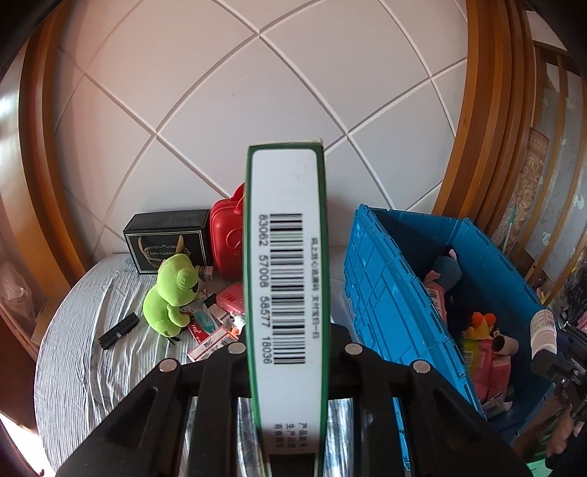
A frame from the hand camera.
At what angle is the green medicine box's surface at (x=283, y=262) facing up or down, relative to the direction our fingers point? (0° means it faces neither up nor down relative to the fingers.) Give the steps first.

Normal (right, down, forward): (0.02, -0.15, -0.99)
Fingers: (-0.01, -0.23, 0.97)
Result: Up by 21 degrees.

